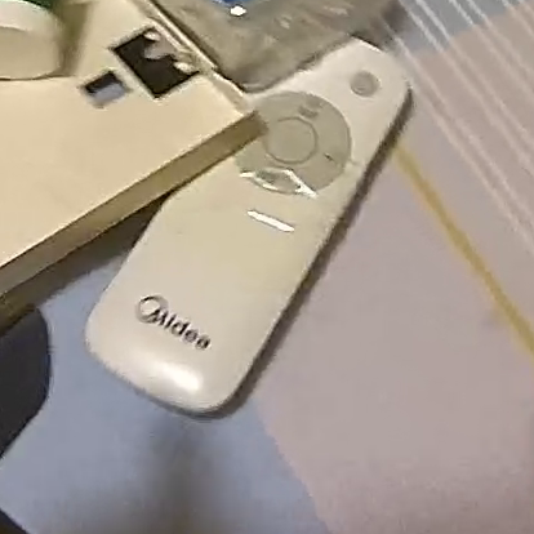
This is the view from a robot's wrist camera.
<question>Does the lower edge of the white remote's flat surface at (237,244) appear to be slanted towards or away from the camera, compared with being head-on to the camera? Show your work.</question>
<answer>Normal (right, down, forward): [0.01, -0.38, -0.92]
Result: Towards.</answer>
